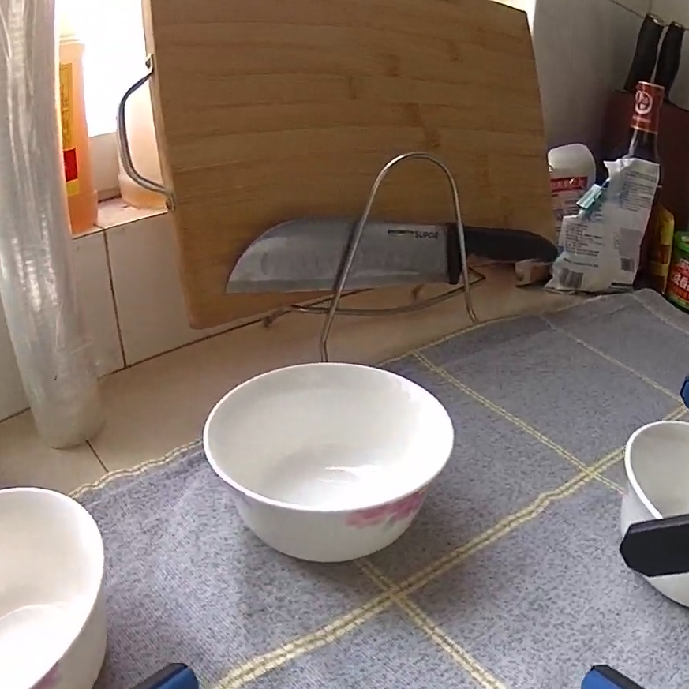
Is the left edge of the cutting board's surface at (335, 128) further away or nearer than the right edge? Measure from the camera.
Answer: Nearer.
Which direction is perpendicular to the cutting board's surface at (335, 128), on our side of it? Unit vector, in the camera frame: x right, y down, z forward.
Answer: [0.58, 0.07, -0.81]
